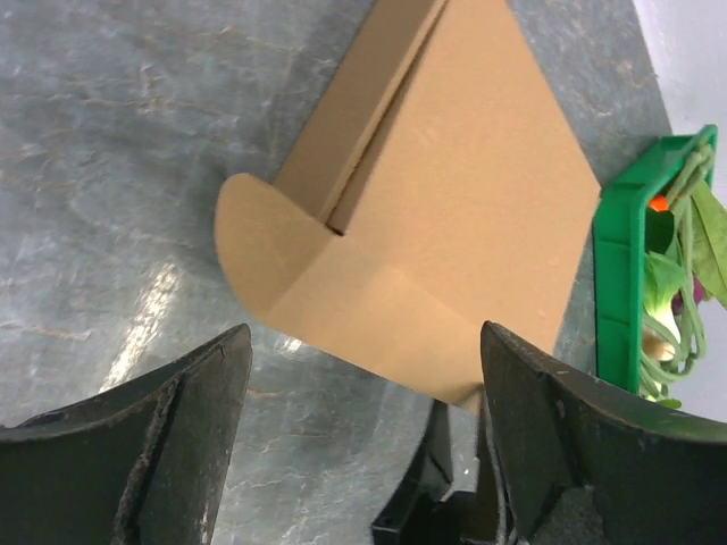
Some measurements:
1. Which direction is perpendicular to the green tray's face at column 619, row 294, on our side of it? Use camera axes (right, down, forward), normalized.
(-0.85, 0.45, -0.28)
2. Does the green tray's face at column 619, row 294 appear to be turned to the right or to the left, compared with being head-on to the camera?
left
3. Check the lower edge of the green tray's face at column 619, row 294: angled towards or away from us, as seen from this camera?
away
